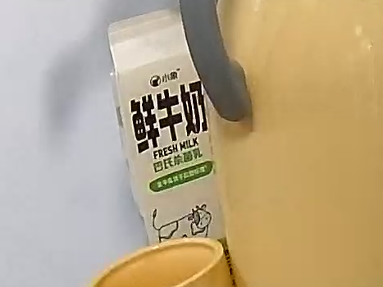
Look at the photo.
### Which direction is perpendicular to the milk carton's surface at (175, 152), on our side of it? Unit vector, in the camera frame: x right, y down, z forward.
x=0.17, y=0.07, z=-0.98

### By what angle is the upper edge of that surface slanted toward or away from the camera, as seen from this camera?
Toward by 5 degrees

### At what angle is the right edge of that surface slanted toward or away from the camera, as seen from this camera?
Away by 8 degrees

